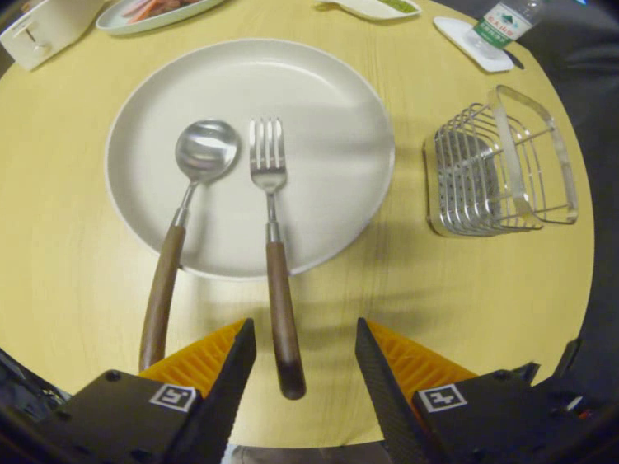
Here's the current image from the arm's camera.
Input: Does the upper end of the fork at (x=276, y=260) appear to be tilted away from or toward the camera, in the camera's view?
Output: away
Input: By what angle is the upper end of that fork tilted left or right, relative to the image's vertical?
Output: 6° left
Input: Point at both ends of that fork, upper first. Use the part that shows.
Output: (x=267, y=118) and (x=295, y=399)
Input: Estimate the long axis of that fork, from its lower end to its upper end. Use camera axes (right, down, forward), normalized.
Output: x=-0.13, y=-0.86, z=0.49
